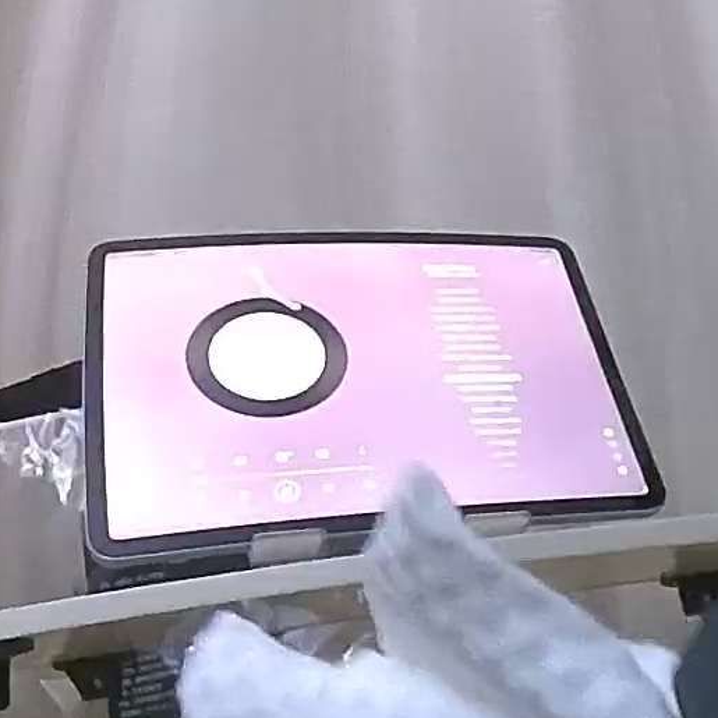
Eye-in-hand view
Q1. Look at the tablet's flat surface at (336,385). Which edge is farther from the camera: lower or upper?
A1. upper

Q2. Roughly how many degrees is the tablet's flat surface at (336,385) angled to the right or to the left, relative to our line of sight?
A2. right by 11 degrees

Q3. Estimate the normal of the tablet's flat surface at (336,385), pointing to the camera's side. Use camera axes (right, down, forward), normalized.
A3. [0.16, -0.68, -0.71]

